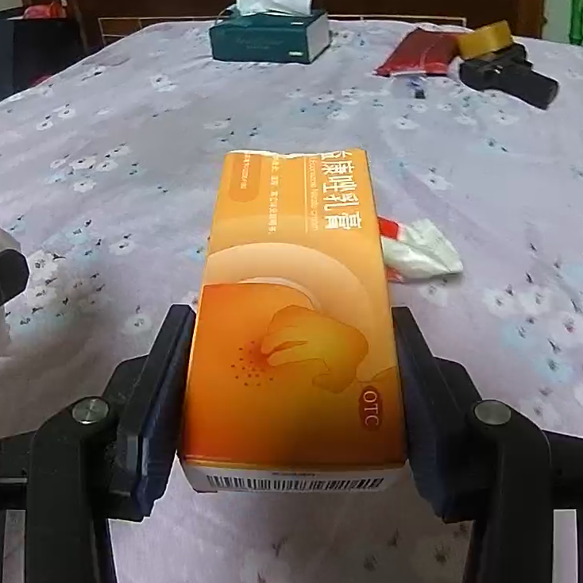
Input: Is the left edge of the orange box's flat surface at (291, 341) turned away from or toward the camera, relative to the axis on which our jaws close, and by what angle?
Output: Away by 2 deg
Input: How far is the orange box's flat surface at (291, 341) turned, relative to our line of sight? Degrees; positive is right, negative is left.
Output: -1
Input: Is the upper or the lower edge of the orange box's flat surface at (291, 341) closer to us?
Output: Lower
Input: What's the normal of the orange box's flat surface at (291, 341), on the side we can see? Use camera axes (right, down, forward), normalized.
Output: [-0.02, -0.58, -0.81]
